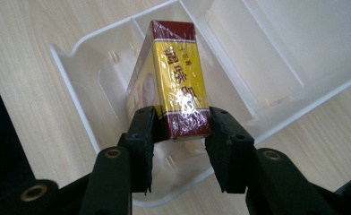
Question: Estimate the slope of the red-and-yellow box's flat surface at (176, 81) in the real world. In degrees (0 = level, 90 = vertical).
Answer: 5 degrees.

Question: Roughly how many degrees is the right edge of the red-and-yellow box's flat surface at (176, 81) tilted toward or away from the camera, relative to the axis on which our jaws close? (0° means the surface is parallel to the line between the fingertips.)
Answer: Away from the camera by 9 degrees.

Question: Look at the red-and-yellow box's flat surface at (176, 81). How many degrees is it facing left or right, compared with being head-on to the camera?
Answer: Right by 15 degrees.

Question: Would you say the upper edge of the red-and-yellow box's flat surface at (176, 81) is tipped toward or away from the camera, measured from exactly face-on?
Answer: Away from the camera.

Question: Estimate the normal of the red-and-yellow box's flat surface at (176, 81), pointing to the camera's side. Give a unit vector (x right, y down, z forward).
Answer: (0.24, -0.18, -0.95)

